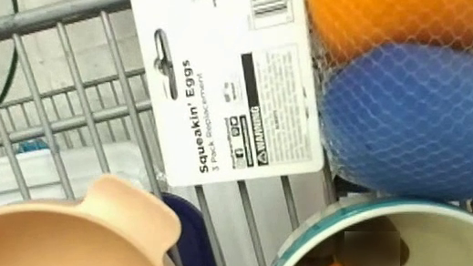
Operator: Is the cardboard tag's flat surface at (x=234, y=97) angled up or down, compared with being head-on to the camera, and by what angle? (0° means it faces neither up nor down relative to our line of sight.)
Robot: Down by 3°.
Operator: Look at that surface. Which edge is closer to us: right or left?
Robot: The right edge.
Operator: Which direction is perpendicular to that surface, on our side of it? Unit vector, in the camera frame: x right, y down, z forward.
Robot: (-0.43, 0.08, -0.90)
